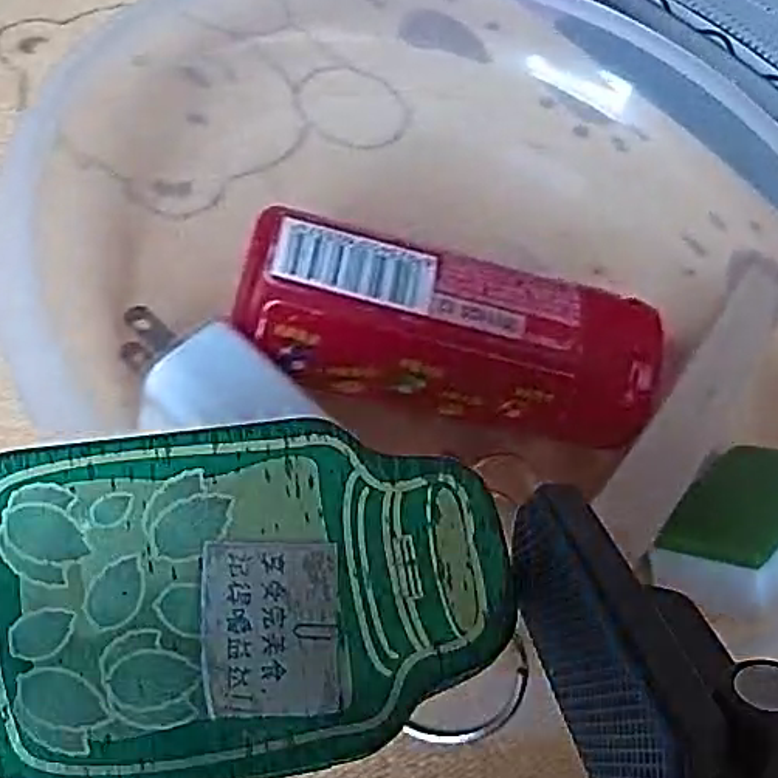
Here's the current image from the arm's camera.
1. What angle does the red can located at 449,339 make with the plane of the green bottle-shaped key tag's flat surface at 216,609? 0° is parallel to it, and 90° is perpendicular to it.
2 degrees.
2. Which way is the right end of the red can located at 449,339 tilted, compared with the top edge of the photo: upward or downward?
Down.
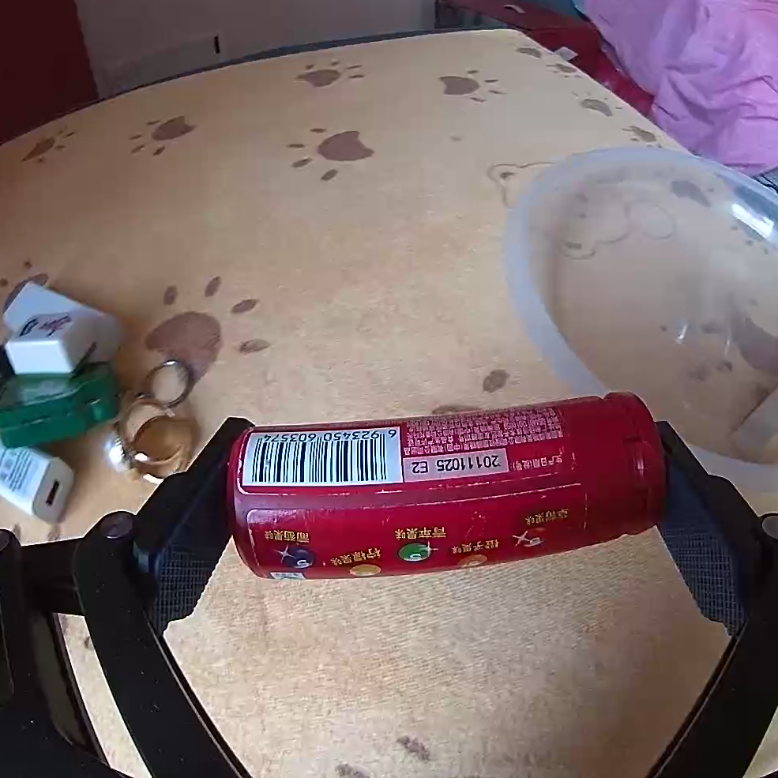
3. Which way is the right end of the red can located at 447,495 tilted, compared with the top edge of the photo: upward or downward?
Up.
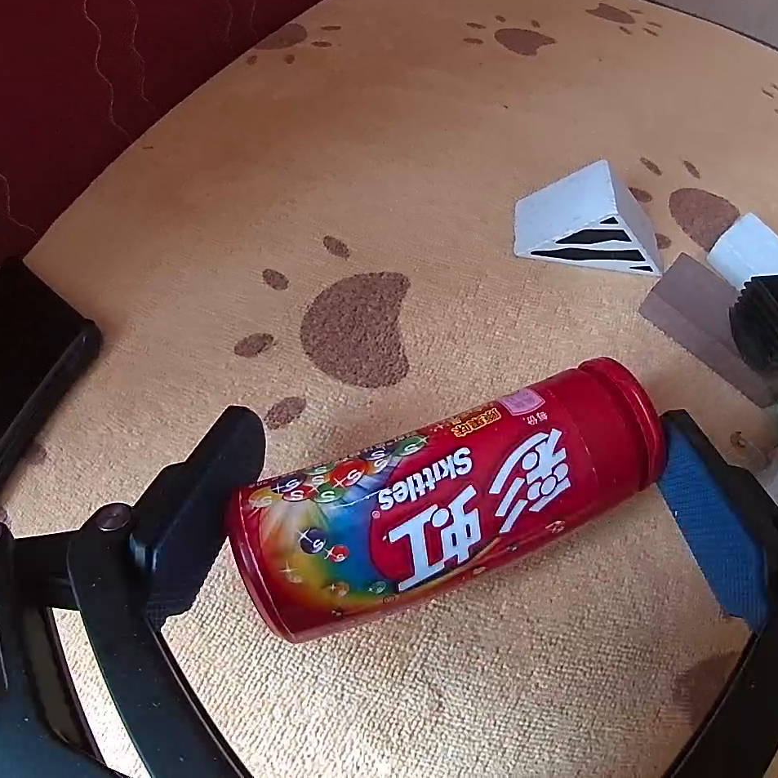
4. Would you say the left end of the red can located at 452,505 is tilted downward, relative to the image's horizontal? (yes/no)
Yes.
